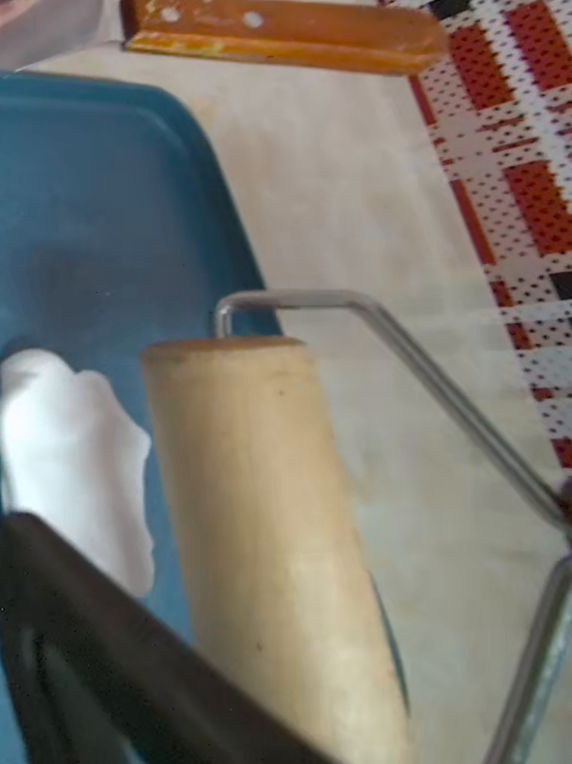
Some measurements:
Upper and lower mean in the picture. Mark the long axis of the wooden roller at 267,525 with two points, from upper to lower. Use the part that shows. 222,337 and 324,759
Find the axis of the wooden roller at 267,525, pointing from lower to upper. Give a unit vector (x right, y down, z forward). x=-0.13, y=-0.99, z=-0.08
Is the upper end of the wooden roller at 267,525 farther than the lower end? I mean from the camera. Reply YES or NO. NO
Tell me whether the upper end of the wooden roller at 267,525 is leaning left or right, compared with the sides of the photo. left
